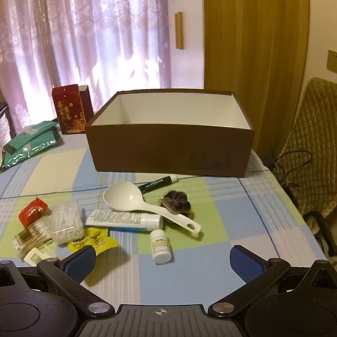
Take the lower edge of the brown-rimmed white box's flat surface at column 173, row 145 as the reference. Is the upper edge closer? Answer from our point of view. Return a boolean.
true

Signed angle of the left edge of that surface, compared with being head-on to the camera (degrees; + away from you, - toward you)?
5

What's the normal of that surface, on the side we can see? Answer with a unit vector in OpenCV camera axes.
[-0.10, 0.62, -0.78]

